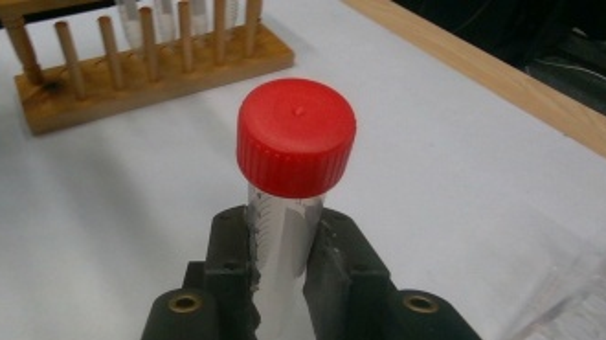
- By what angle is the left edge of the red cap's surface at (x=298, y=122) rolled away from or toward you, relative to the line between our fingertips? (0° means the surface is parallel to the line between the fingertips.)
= 0 deg
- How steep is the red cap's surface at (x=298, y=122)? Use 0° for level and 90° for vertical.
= 10 deg
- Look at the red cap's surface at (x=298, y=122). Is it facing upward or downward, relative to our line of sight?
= Upward
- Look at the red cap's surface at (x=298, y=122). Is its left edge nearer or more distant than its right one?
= Nearer
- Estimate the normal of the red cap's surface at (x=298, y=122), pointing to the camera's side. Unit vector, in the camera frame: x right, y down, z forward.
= x=0.15, y=-0.59, z=-0.80
